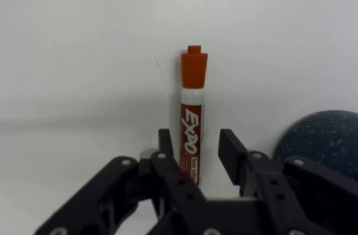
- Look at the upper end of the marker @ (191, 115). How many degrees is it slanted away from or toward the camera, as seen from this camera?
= Toward the camera by 17°
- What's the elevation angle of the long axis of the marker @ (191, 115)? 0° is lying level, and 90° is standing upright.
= 2°
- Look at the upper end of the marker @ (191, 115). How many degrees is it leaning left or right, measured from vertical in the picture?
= Right by 2°
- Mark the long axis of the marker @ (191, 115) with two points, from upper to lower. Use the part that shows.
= (194, 45) and (189, 184)
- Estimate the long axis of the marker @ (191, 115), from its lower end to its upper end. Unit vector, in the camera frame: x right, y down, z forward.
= [0.02, -0.96, -0.28]
